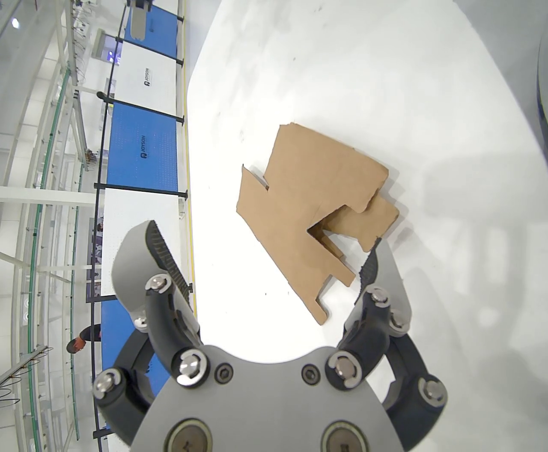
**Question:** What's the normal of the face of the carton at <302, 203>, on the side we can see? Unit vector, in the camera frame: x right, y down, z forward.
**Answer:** [-0.81, 0.03, -0.58]

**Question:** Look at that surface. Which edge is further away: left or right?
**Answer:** the left edge

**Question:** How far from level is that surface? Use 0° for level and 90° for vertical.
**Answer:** 4 degrees

